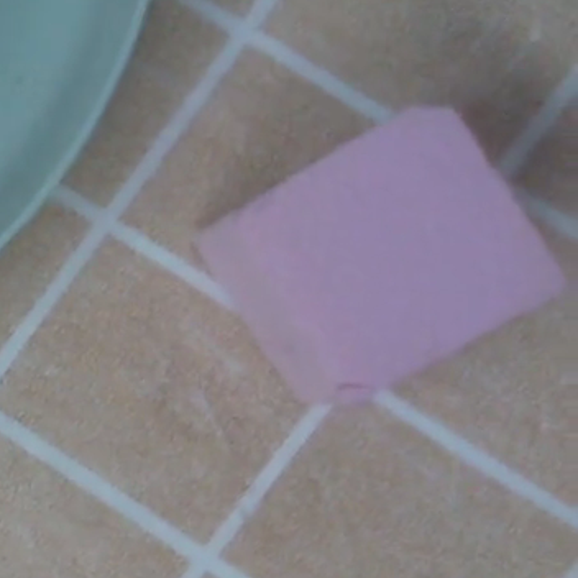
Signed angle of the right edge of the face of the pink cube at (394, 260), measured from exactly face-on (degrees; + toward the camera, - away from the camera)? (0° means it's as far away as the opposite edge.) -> -15
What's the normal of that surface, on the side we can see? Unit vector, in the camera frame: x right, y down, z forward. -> x=0.20, y=-0.07, z=-0.98
